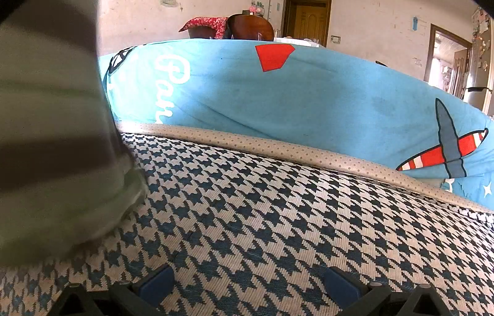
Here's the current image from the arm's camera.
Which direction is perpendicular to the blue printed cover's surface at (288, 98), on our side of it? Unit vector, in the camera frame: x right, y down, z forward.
(-0.27, 0.05, -0.96)
